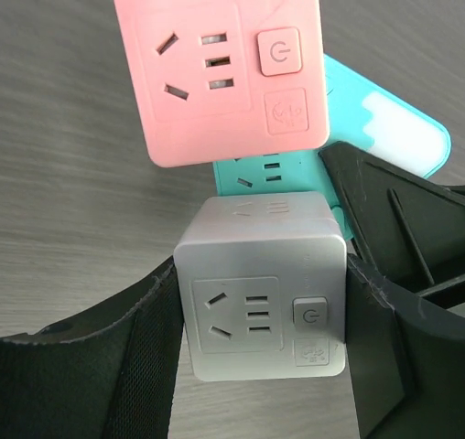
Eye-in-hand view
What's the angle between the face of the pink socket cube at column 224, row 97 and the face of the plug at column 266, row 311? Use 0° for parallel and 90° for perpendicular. 6°
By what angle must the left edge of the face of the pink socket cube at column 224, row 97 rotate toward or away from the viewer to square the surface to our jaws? turn it away from the viewer by 2°
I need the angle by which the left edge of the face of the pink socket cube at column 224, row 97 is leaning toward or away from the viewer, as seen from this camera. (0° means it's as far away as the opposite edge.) away from the viewer by 5°
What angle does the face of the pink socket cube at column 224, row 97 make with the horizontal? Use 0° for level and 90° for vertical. 36°
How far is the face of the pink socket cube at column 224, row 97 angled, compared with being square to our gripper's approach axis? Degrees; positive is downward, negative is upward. -30
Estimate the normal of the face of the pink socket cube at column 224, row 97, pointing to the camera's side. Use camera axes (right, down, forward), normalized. (-0.07, 0.34, -0.94)
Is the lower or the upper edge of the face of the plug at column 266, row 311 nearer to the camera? the upper edge
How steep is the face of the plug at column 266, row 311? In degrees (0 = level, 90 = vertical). 36°
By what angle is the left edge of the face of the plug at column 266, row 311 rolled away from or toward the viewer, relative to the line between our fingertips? away from the viewer by 1°
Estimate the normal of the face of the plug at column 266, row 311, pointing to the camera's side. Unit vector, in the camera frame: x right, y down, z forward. (-0.12, 0.26, -0.96)
